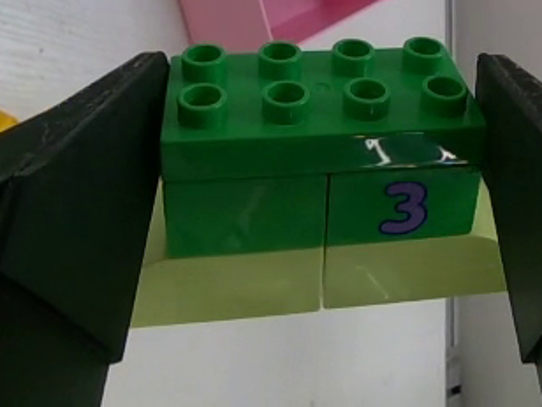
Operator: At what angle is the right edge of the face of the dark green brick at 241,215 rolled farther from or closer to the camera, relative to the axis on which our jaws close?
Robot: farther by 7 degrees
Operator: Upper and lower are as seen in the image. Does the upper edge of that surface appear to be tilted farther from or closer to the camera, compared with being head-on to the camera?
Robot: closer
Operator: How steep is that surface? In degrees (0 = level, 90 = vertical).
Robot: 58 degrees
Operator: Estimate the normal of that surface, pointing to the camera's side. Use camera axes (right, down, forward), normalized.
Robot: (0.04, 0.69, -0.72)
